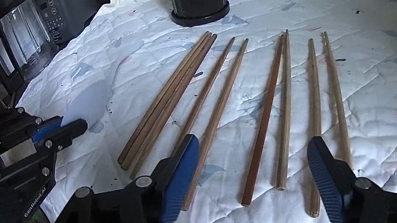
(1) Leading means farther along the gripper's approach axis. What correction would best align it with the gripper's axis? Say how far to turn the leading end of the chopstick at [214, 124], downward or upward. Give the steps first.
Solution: Ends: upper [246, 38]; lower [184, 210]
Axis, lower to upper (right, down, forward): x=0.34, y=-0.76, z=0.56
Fingers: x=0.22, y=-0.39, z=0.89
Result: turn it downward by 28 degrees
